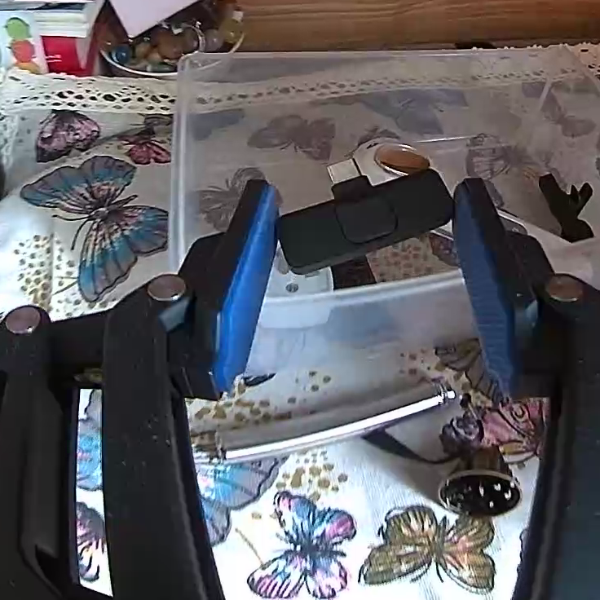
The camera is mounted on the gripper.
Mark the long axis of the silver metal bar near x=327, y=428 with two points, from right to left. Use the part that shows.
x=455, y=390 and x=197, y=451
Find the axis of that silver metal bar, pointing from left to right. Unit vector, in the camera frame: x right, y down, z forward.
x=0.97, y=-0.20, z=0.15
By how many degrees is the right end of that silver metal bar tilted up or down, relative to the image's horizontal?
up by 13°
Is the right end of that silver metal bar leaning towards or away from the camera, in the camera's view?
away from the camera
